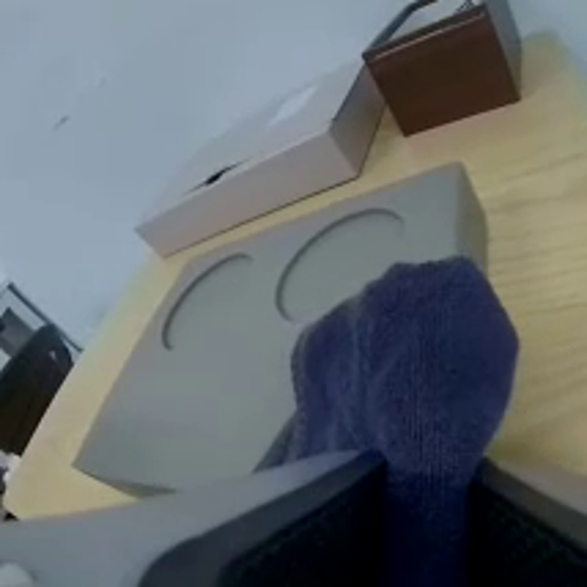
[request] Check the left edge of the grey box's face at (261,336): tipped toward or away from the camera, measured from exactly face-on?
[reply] away from the camera
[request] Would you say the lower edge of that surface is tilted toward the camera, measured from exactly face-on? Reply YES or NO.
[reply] YES
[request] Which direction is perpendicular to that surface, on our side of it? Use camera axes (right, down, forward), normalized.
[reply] x=-0.59, y=-0.63, z=-0.50
